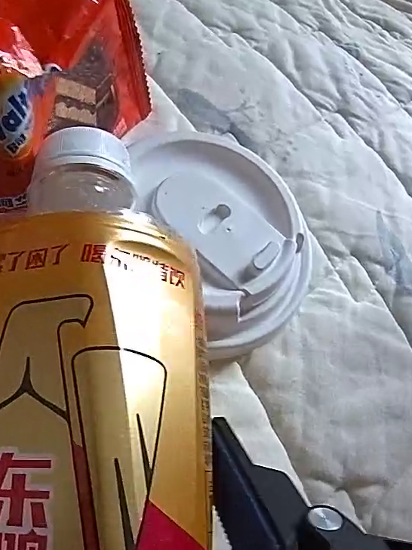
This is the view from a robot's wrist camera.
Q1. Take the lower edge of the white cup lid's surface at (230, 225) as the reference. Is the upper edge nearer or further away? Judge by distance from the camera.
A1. further away

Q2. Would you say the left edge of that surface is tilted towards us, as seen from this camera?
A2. yes

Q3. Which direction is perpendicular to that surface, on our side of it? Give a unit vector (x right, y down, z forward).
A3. [0.30, -0.48, -0.83]

